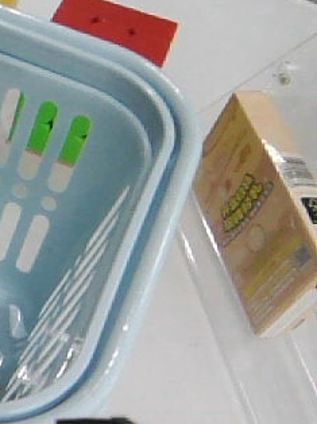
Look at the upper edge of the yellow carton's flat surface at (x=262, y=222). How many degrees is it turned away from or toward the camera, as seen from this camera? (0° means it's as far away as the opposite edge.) away from the camera by 2 degrees
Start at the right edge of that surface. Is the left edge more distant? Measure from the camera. yep
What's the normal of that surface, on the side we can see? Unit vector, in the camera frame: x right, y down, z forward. (-0.89, -0.02, -0.46)
